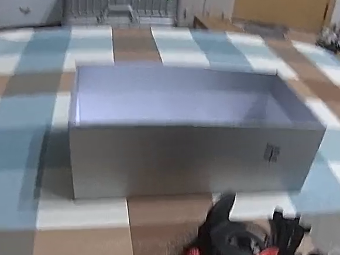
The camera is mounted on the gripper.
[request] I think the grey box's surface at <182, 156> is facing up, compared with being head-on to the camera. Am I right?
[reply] Nope.
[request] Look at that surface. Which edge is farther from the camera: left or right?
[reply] The right edge.
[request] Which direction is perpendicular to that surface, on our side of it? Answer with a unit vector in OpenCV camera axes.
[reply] [0.18, 0.54, -0.82]
